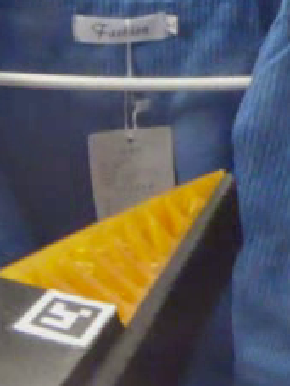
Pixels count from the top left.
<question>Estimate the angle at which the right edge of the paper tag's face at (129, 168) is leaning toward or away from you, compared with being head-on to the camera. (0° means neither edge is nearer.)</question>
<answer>away by 5 degrees</answer>
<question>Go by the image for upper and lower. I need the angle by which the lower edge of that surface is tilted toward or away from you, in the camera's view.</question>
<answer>away by 25 degrees</answer>
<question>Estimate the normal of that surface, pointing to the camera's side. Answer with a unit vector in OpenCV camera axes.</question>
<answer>[0.11, 0.46, -0.88]</answer>
